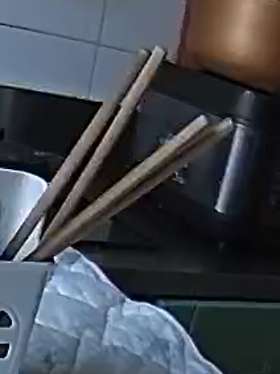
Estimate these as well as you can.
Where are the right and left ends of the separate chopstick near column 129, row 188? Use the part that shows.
column 225, row 115 and column 31, row 260
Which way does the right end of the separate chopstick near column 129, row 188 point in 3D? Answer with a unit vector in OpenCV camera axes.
x=0.79, y=-0.57, z=-0.24
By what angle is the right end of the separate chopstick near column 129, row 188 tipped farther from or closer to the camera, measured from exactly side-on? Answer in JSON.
{"direction": "closer", "degrees": 15}
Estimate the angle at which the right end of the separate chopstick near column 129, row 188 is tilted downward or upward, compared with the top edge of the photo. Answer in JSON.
{"direction": "up", "degrees": 37}
